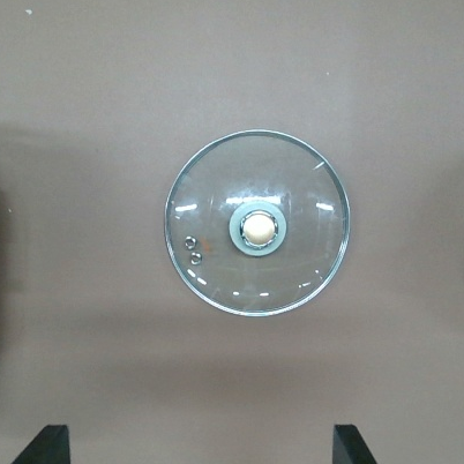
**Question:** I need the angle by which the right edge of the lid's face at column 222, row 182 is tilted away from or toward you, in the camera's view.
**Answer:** 0 deg

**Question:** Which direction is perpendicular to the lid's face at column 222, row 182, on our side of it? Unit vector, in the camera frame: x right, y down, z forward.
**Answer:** [0.02, 0.06, -1.00]

